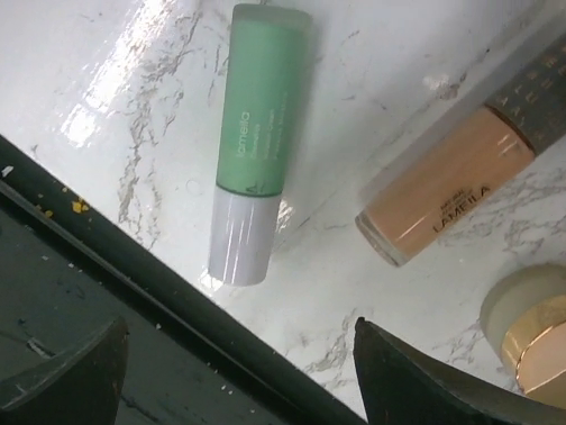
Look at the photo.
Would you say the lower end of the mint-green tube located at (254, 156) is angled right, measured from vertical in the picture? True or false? false
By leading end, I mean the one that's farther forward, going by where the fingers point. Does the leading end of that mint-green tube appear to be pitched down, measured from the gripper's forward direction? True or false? false
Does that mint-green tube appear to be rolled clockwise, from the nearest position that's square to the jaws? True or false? true
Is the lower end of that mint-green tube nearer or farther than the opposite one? farther
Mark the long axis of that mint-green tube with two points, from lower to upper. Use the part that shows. (234, 286) and (276, 6)
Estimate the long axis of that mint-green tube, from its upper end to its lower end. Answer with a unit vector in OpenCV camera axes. [-0.17, 0.93, 0.33]
